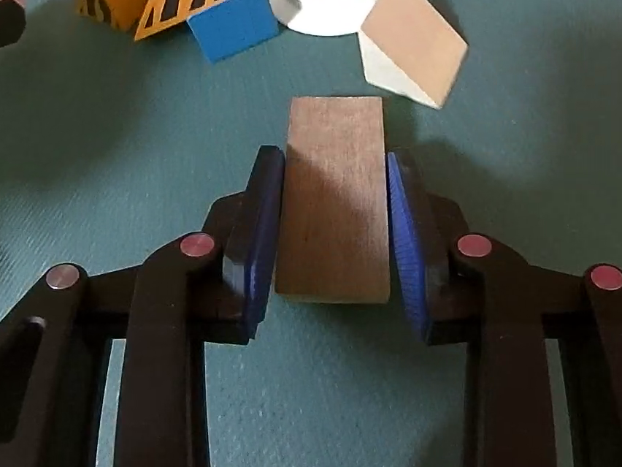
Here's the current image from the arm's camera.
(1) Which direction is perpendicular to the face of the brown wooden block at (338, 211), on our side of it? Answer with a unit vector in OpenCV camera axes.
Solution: [-0.10, -0.25, -0.96]
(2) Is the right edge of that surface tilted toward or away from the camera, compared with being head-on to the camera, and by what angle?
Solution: Toward by 3°.
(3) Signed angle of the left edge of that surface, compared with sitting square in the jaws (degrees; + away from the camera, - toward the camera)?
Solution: 3
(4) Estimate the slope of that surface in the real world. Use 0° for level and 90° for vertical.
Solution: 4°.
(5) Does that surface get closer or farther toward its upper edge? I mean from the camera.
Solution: Farther.
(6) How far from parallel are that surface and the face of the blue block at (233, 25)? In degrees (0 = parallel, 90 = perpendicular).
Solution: 81°.
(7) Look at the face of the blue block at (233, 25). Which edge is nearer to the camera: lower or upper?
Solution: Upper.
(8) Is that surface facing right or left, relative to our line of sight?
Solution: Right.
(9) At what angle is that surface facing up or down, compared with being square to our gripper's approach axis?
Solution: Down by 25°.
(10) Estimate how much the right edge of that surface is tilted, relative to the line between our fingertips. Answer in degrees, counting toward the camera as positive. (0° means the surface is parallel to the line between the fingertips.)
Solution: -20
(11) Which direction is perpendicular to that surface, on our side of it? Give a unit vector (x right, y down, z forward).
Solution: [0.31, 0.85, -0.42]
